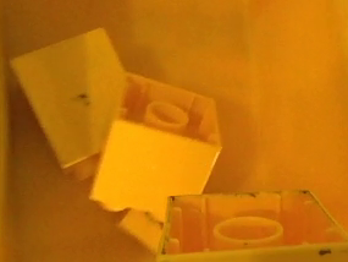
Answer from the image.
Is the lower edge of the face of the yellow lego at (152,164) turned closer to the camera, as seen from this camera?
no
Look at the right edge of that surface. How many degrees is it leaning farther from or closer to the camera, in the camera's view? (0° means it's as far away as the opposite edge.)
3 degrees farther from the camera
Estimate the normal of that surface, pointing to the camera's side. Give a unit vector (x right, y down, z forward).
[0.09, 0.42, -0.90]
